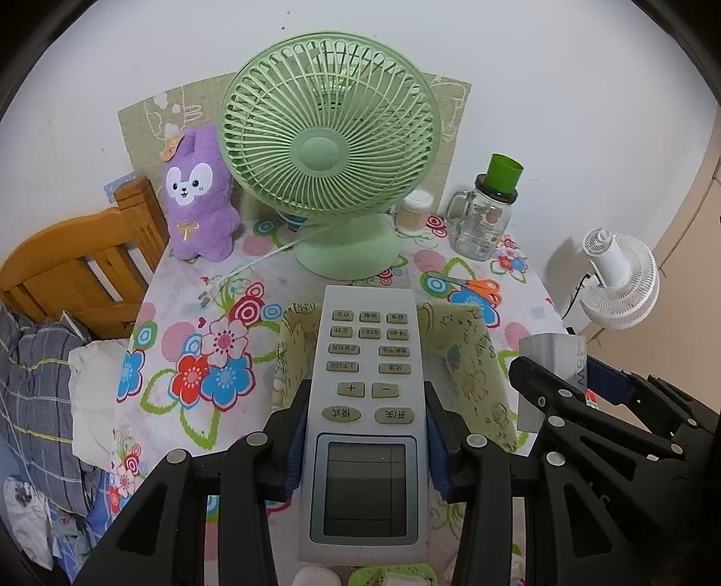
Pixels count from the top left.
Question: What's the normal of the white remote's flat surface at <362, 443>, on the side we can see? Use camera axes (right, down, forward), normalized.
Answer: x=0.03, y=-0.68, z=-0.73

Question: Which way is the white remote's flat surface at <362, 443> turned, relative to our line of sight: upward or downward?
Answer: up

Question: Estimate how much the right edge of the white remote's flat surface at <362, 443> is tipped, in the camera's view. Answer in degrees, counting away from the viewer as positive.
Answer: 2

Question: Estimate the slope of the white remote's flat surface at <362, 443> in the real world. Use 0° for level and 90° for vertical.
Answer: 4°

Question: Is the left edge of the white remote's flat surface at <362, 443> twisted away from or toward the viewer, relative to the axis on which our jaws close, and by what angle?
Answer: toward by 1°

